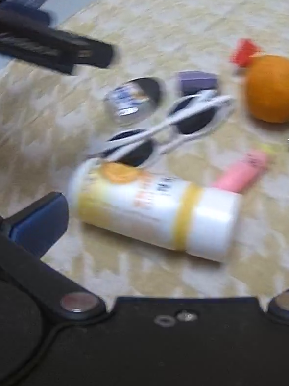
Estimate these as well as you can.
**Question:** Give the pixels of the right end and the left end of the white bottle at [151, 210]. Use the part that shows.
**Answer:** [233, 234] and [70, 182]

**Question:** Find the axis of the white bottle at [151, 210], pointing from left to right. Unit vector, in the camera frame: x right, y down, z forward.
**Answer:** [0.91, 0.28, -0.31]

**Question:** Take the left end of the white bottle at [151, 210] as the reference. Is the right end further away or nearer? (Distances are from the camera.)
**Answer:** nearer

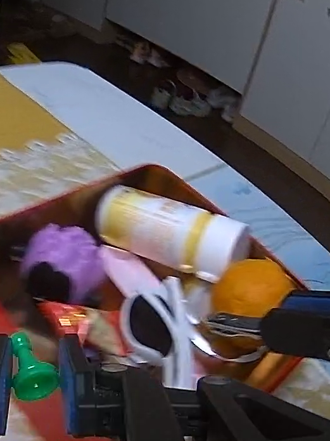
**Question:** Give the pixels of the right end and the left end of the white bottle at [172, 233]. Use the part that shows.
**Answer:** [246, 260] and [96, 207]

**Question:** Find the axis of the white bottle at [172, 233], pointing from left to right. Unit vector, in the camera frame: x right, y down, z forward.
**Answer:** [0.87, 0.29, -0.40]

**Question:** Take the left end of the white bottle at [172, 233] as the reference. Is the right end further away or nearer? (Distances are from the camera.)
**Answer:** nearer

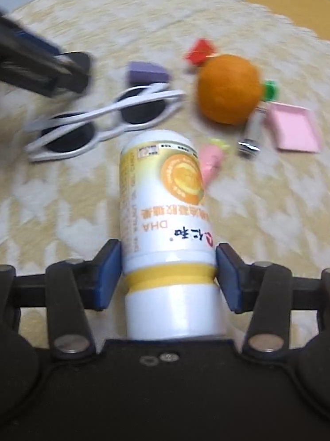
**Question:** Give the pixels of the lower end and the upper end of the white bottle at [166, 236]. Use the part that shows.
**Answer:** [175, 341] and [157, 129]

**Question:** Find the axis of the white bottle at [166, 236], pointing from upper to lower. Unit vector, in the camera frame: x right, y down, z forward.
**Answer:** [0.07, 0.91, -0.40]

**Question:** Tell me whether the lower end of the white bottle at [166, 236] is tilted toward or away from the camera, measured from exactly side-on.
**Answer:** toward the camera

